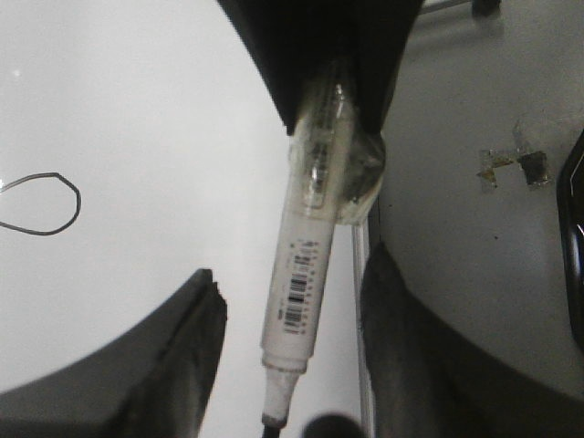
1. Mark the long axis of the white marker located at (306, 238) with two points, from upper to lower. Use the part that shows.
(333, 61) and (278, 429)
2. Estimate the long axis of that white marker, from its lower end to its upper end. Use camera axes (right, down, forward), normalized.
[0.15, -0.99, 0.06]
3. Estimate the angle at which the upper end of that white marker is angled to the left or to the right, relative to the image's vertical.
9° to the right
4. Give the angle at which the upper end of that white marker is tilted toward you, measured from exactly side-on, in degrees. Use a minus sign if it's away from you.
-2
